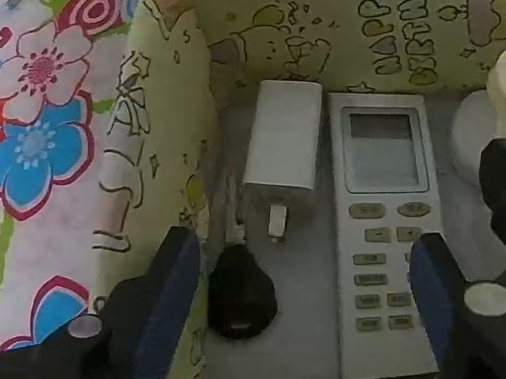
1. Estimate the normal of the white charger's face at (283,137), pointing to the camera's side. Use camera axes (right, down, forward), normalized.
x=-0.12, y=-0.32, z=-0.94
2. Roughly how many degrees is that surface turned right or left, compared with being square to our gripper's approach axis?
left by 3°
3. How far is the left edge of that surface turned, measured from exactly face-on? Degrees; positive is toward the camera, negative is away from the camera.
-4
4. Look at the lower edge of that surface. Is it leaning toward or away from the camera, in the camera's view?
toward the camera
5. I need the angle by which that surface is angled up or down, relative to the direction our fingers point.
up by 43°
